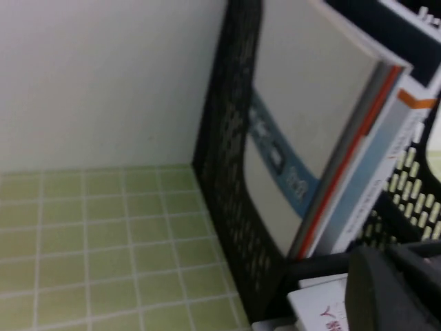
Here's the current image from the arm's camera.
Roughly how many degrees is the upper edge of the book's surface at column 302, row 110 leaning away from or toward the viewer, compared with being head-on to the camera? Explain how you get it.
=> Normal (right, down, forward): [-0.94, 0.08, -0.34]
Result: Toward the viewer by 3°.
